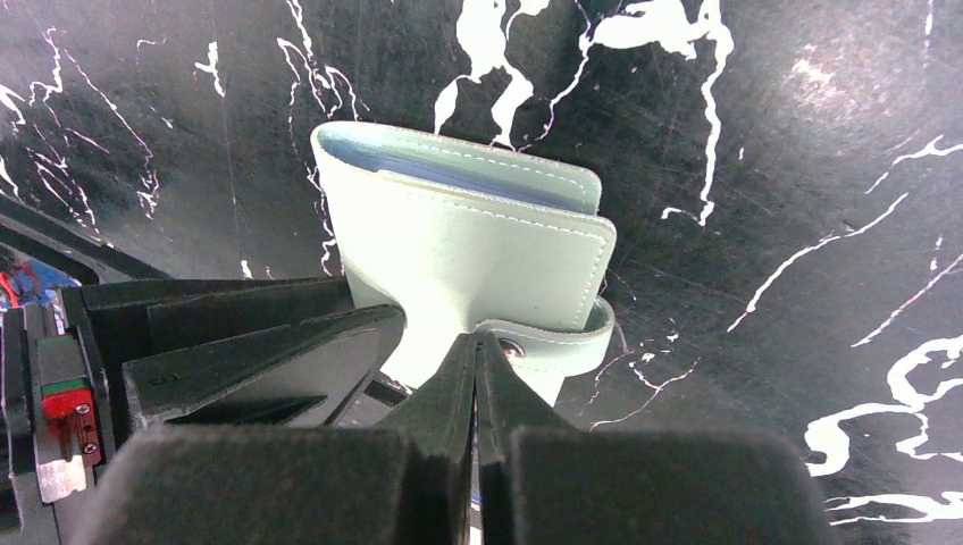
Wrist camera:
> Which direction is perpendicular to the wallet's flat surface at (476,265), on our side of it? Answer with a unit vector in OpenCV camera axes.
(-0.31, 0.68, -0.66)
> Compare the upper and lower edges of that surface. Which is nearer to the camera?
the upper edge
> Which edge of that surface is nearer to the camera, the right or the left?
the right edge
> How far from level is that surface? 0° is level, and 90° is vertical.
1 deg
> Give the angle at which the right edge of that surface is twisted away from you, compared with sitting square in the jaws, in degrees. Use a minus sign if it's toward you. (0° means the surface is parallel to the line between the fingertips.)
-19
